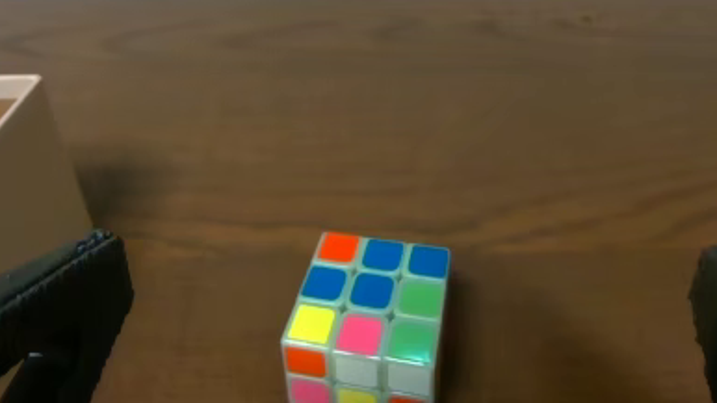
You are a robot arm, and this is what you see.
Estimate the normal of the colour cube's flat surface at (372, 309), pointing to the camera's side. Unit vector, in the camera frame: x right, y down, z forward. (-0.05, -0.72, -0.69)
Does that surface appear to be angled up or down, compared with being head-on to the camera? up
